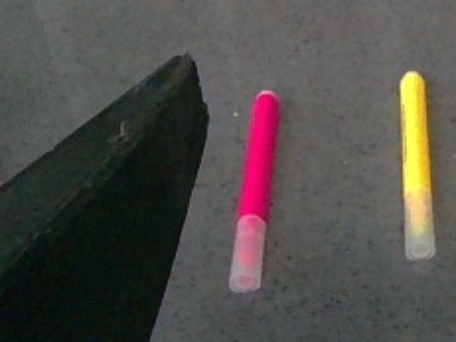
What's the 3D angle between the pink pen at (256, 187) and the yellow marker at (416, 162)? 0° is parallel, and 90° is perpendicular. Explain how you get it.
Ends: lower (243, 291); upper (268, 91)
Axis, upper to lower (right, down, forward): (-0.10, 0.76, -0.64)
Other ends: upper (412, 72); lower (421, 259)
Other axis, lower to upper: (0.13, -0.75, 0.65)
Result: 2°
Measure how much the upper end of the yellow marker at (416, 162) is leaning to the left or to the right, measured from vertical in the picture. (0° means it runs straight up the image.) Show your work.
Ends: upper (412, 72); lower (421, 259)
Result: Left by 3°
